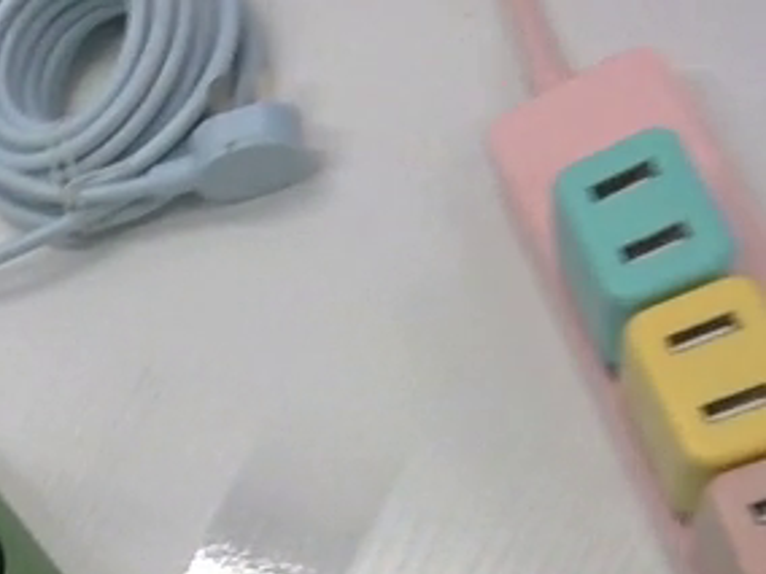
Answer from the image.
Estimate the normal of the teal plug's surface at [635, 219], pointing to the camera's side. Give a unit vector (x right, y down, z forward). (-0.23, -0.45, -0.86)
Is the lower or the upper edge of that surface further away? The upper edge.
